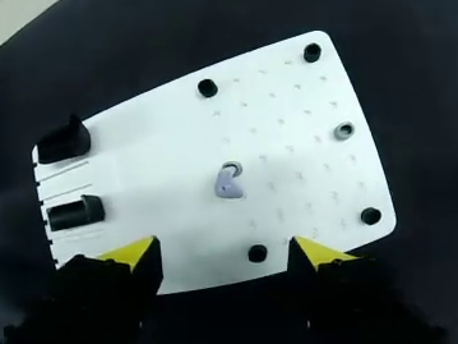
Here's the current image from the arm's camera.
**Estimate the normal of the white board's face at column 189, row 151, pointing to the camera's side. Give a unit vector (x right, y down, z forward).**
(-0.19, -0.05, -0.98)

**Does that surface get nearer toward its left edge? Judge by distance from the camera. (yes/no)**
No.

